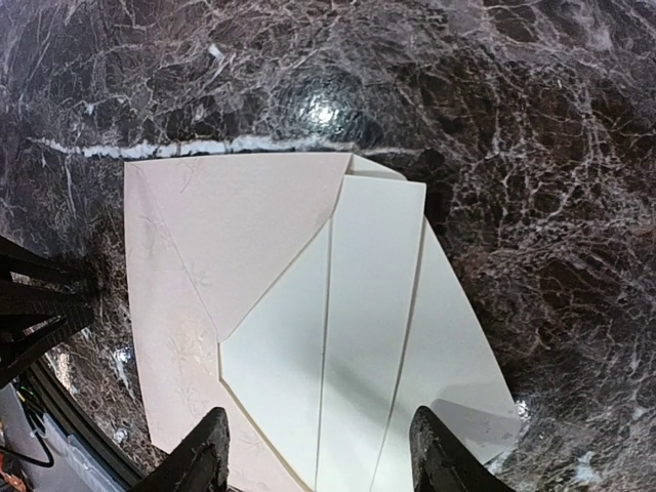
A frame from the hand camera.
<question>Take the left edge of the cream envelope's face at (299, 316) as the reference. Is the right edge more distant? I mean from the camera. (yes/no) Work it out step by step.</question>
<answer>Normal (right, down, forward): [-0.37, 0.12, -0.92]
Result: no</answer>
